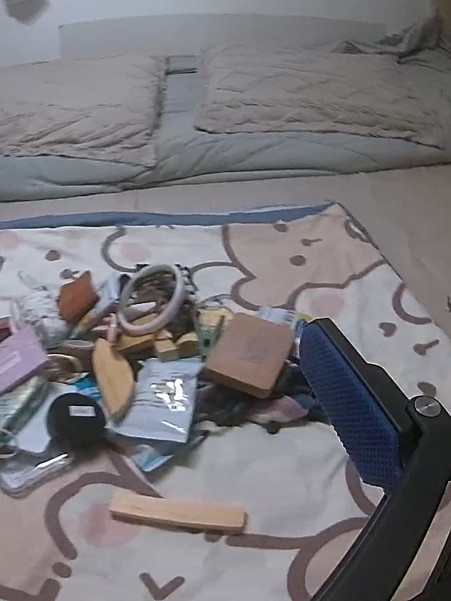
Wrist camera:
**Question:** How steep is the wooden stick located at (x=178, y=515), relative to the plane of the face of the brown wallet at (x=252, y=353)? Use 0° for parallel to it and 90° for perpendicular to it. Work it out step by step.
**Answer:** Ends: right (x=247, y=520); left (x=109, y=504)
Axis, left to right (right, down, forward): x=1.00, y=0.03, z=-0.06
Other normal: x=0.05, y=-0.68, z=-0.73
Result: 4°

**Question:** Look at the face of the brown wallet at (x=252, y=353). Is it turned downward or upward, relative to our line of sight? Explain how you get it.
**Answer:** Normal (right, down, forward): x=0.05, y=-0.68, z=-0.73
Result: Up

